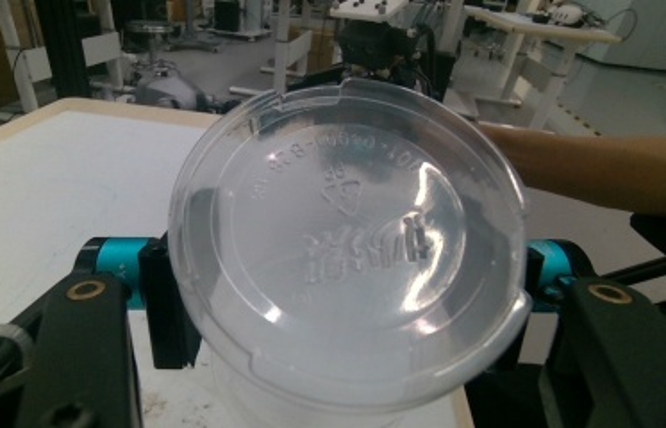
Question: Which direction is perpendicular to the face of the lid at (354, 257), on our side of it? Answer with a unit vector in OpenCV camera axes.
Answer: x=0.07, y=-0.42, z=-0.91

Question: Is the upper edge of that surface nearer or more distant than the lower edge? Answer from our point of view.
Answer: more distant

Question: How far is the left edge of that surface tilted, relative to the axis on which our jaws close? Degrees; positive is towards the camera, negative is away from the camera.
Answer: -2

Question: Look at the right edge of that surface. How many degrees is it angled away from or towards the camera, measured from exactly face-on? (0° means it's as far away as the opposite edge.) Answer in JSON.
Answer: {"direction": "away", "degrees": 7}

